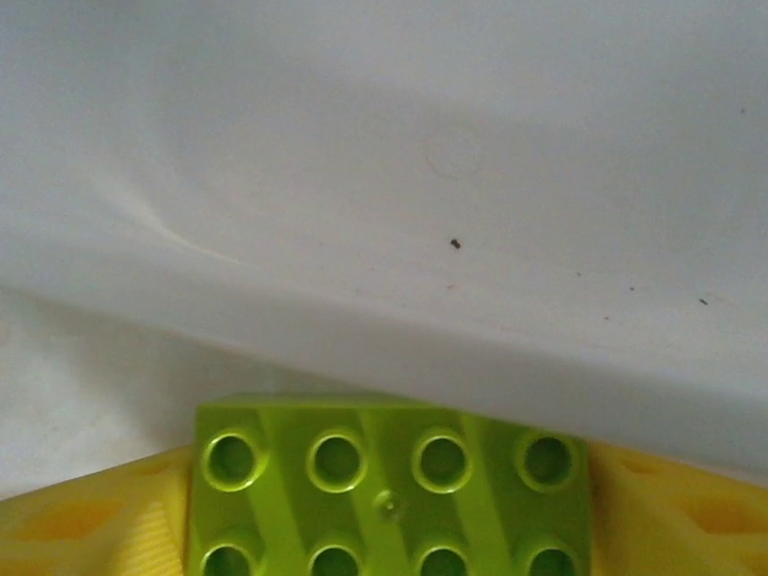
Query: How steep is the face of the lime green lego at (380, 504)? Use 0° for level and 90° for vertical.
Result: 7°
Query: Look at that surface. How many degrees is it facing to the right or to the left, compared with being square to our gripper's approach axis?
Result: Left by 1°
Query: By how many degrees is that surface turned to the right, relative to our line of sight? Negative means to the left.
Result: -2
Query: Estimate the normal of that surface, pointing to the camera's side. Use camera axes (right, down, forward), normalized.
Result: [-0.03, -0.21, -0.98]
